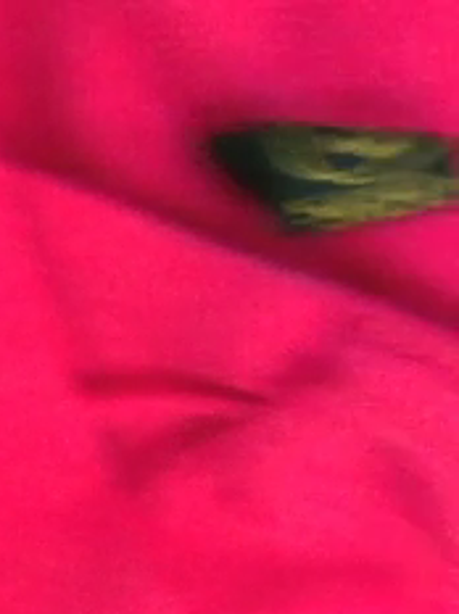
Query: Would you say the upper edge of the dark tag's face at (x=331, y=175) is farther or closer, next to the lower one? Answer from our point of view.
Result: Closer.
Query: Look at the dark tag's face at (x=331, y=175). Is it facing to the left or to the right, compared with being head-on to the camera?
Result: Right.
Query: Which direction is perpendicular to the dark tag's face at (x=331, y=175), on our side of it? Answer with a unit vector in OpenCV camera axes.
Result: (0.20, 0.36, -0.91)
